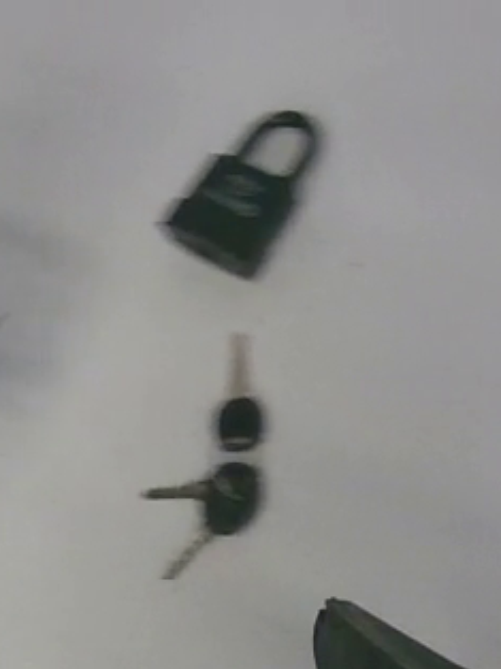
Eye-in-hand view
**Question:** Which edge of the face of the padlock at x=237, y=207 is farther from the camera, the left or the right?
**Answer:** Left

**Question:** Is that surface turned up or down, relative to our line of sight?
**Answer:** Up

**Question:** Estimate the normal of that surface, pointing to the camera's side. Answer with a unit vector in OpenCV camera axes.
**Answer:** [-0.30, -0.38, -0.88]

